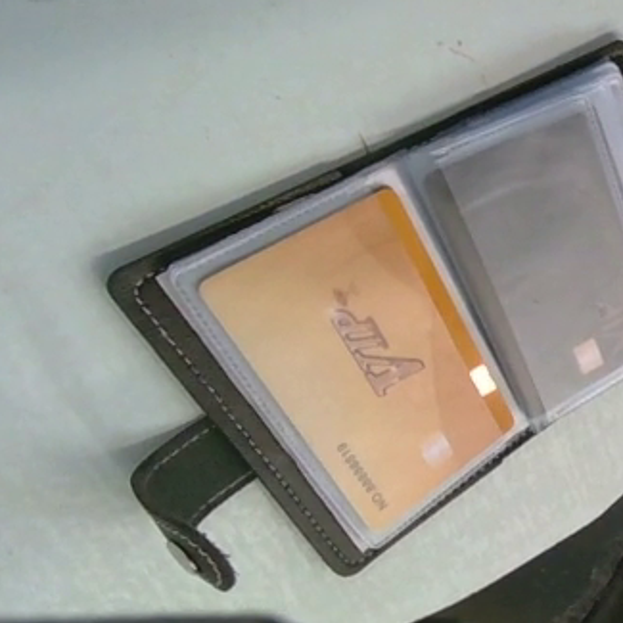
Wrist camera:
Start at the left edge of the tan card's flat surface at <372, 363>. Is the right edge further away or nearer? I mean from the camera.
further away

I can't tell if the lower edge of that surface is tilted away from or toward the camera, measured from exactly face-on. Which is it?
away

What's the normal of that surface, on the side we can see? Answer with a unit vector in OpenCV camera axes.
[0.34, 0.17, -0.92]

